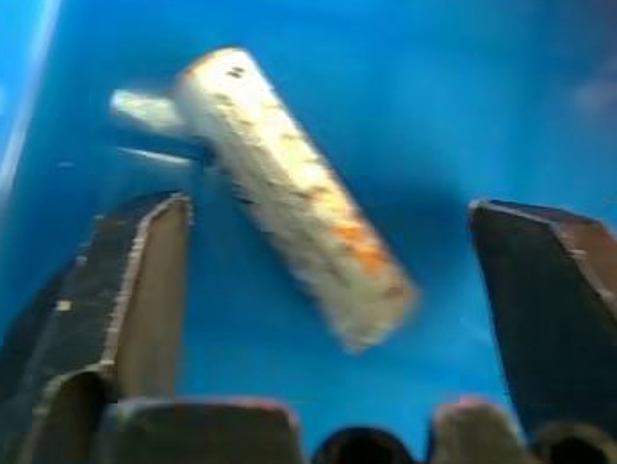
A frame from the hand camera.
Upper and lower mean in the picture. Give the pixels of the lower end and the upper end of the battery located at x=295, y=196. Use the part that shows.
x=388, y=335 and x=202, y=58
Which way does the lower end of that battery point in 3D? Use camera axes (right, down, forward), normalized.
x=0.56, y=0.83, z=-0.02
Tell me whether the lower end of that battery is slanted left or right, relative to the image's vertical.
Right.
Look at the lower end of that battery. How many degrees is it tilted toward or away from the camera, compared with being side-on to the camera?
4 degrees toward.
